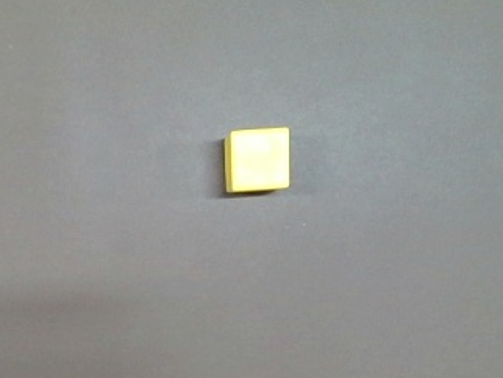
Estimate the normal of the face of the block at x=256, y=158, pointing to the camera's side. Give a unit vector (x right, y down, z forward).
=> x=0.15, y=0.06, z=-0.99
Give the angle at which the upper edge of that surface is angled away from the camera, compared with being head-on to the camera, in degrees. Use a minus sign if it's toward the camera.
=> -1
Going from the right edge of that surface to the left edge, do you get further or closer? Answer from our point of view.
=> Closer
